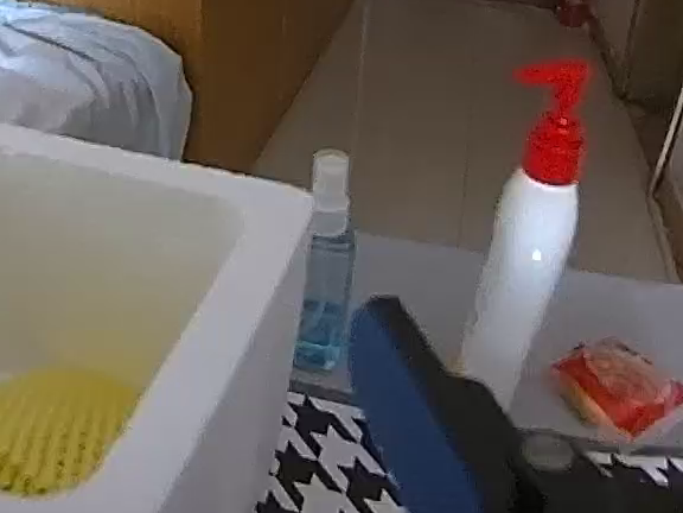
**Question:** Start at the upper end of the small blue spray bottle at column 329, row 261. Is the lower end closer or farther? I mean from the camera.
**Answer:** farther

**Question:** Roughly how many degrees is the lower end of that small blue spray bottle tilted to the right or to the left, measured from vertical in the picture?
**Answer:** left by 3°

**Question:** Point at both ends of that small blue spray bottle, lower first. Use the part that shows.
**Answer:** column 321, row 374 and column 333, row 149

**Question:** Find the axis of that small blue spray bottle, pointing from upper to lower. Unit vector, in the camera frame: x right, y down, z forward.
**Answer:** [-0.04, 0.82, 0.57]

